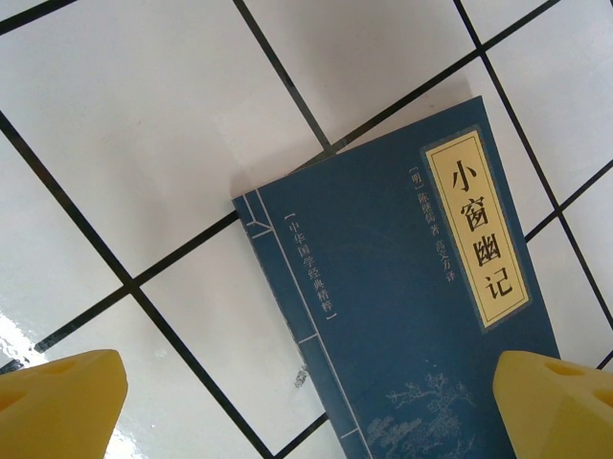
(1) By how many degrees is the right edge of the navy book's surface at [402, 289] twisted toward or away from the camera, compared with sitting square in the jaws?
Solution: Away from the camera by 17°.
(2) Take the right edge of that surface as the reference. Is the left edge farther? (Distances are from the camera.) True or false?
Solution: False.
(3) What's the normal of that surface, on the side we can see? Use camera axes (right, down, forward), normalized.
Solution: x=0.29, y=0.04, z=-0.96
